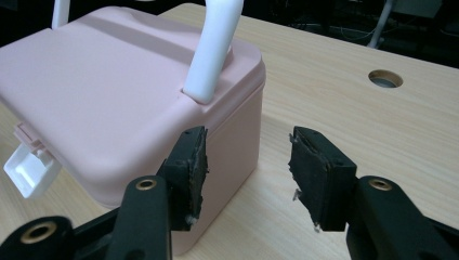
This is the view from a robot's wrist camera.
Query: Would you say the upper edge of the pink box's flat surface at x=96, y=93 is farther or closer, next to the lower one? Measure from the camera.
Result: farther
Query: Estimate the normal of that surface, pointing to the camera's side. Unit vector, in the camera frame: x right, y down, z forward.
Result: x=-0.06, y=-0.61, z=-0.79
